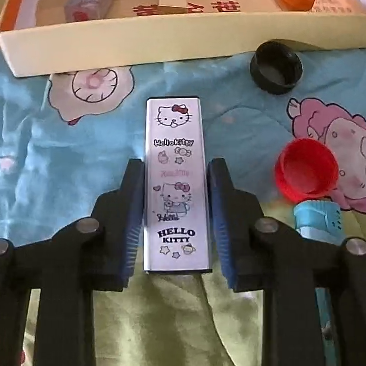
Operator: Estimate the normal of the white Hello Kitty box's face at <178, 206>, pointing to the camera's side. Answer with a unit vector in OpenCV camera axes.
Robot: (0.05, -0.28, -0.96)
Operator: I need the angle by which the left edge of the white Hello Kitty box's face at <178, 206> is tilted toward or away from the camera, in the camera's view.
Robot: 2 degrees toward
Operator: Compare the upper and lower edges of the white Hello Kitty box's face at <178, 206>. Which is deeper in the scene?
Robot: Upper
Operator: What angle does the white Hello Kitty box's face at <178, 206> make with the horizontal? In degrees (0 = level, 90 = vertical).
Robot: 6 degrees
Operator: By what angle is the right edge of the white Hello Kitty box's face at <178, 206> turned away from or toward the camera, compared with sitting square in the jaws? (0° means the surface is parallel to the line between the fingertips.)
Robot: 1 degree away
